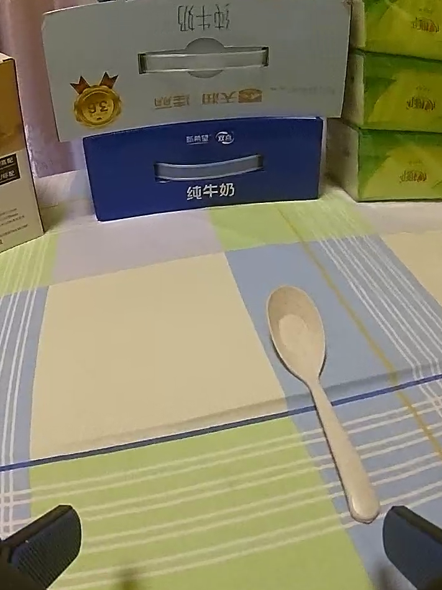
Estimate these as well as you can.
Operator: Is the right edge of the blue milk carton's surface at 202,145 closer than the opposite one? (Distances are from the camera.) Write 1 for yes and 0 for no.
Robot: 0
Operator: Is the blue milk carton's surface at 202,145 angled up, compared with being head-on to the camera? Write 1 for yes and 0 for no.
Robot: 0
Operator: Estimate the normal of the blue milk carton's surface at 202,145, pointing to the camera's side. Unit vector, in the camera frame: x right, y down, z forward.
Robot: x=0.19, y=0.52, z=-0.83
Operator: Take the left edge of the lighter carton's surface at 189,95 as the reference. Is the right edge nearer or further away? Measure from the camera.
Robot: further away
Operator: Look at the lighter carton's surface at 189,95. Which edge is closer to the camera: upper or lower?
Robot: upper
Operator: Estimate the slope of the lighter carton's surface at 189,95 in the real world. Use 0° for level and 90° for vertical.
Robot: 90 deg
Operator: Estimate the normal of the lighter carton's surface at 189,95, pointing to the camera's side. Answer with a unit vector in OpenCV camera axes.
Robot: x=0.21, y=0.56, z=-0.80
